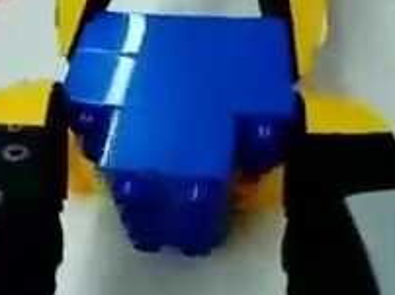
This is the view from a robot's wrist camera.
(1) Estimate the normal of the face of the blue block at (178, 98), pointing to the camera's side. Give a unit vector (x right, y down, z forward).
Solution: (-0.01, -0.47, -0.88)
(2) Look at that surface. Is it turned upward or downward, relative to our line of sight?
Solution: up
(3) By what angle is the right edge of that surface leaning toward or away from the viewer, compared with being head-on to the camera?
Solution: 3° toward
